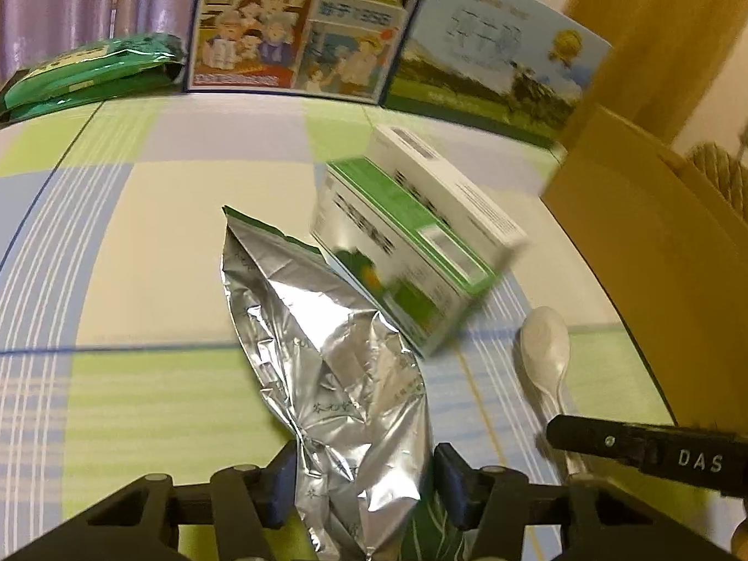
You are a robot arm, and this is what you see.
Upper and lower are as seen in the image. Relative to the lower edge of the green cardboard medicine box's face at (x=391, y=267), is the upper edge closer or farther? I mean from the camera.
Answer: Closer
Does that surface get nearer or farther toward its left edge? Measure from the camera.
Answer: Farther
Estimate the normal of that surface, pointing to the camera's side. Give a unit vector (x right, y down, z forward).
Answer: x=-0.70, y=0.33, z=-0.63
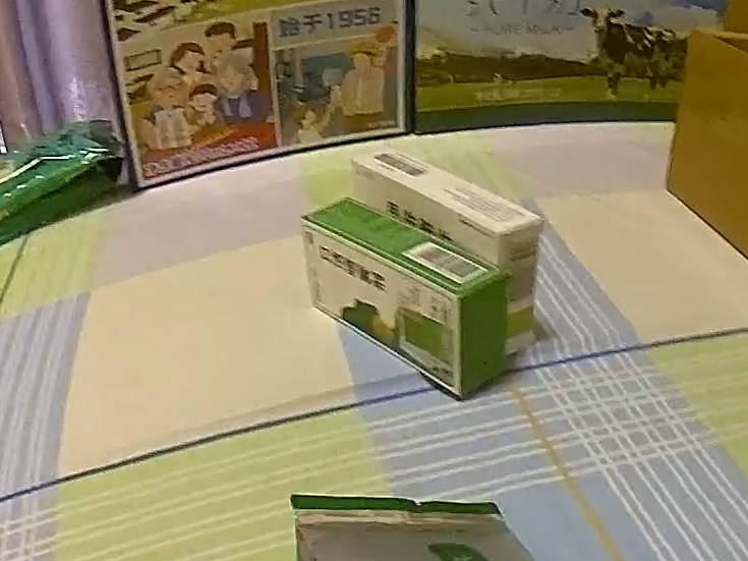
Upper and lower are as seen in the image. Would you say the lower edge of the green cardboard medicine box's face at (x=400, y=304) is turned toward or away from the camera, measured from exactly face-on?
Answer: Away
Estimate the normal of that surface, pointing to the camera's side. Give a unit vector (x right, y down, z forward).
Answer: x=-0.75, y=0.38, z=-0.54
